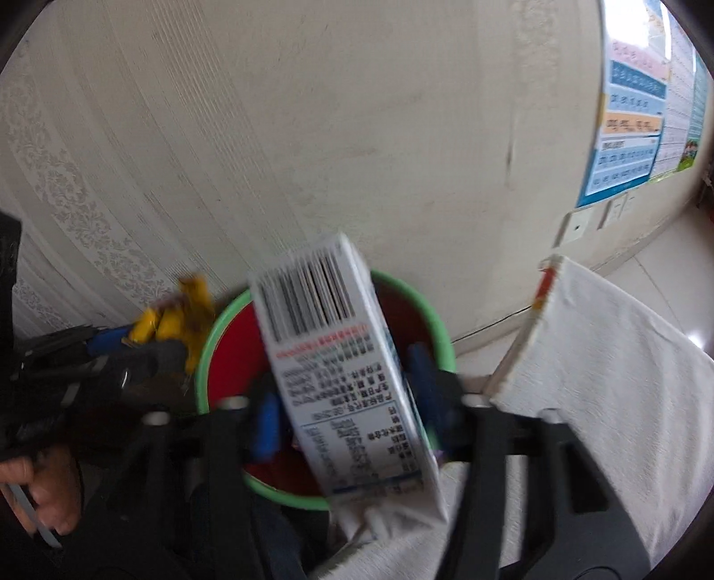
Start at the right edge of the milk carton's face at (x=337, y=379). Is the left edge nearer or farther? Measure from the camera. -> farther
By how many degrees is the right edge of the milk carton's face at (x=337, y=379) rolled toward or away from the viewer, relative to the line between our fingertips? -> 5° toward
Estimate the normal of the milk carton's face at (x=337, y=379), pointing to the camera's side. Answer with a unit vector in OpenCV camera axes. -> (-0.08, -0.15, -0.99)
